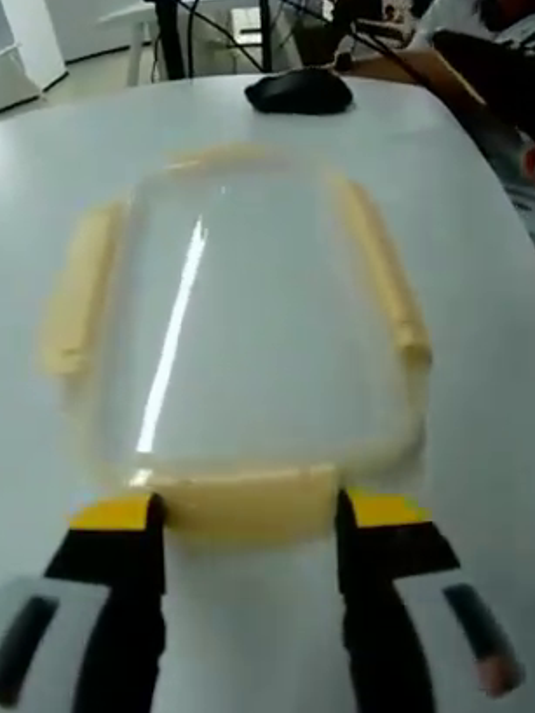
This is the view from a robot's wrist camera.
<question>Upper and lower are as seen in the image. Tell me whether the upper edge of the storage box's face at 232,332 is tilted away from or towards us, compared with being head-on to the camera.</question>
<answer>away</answer>
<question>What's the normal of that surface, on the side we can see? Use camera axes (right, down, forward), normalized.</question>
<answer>x=-0.03, y=-0.48, z=-0.88</answer>
